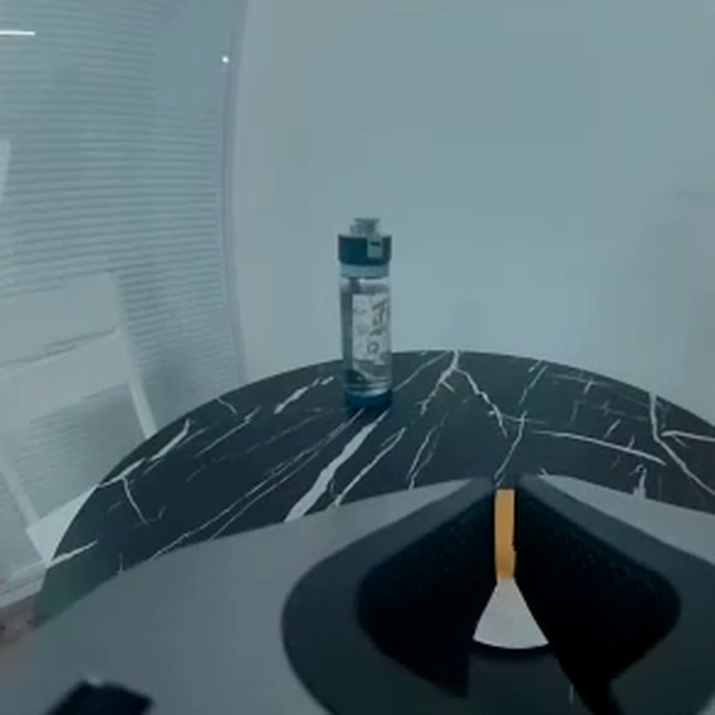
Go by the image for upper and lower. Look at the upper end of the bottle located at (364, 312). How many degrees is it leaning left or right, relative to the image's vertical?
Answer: 2 degrees left.
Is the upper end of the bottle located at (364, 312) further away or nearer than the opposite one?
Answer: Nearer.
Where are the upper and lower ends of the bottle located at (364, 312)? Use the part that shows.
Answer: (363, 218) and (369, 406)
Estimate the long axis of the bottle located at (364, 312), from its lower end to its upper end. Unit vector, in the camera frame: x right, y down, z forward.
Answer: [-0.06, -0.90, -0.43]
